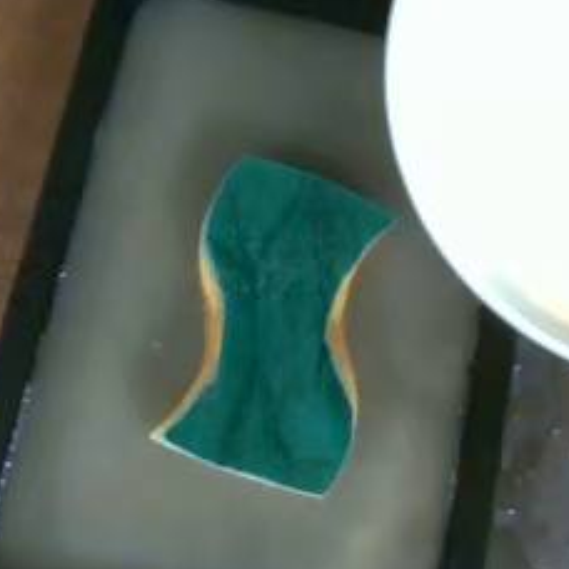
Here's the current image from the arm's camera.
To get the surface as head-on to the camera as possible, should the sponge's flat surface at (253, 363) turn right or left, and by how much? turn it right by 7 degrees
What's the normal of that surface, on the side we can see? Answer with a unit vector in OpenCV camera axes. (-0.09, -0.09, -0.99)
